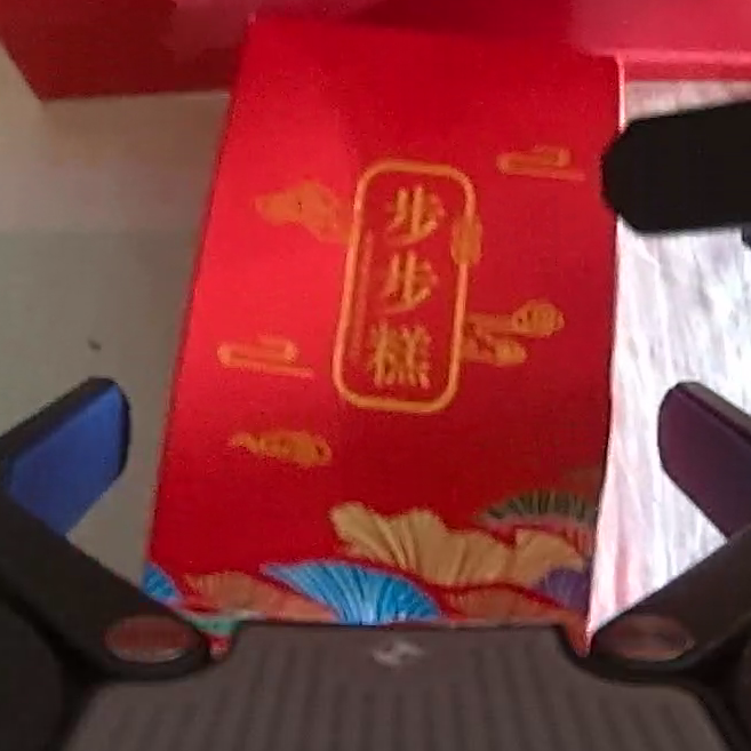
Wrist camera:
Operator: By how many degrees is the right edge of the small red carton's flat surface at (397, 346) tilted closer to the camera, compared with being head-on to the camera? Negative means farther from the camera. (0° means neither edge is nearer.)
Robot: -2
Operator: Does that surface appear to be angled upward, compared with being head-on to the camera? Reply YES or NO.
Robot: YES
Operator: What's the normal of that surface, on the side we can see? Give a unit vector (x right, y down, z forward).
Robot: (0.01, -0.13, -0.99)
